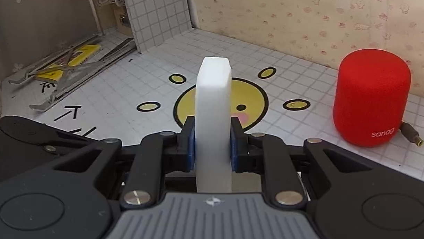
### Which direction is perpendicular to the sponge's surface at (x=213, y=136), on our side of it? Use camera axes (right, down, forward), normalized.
[-0.03, 0.15, -0.99]

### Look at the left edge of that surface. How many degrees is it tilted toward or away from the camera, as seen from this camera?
Away by 1°.

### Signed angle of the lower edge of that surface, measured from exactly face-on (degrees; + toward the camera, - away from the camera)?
-12

